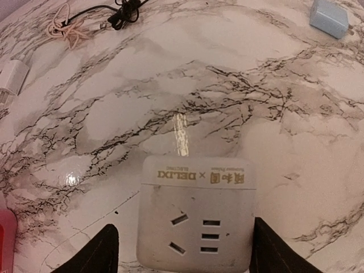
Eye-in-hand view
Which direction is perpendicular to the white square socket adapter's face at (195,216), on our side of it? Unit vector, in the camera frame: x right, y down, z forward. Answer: x=-0.09, y=-0.25, z=-0.97
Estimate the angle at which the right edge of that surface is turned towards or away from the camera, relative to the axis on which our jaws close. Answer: Towards the camera by 6 degrees
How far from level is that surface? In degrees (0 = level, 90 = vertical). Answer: 2 degrees
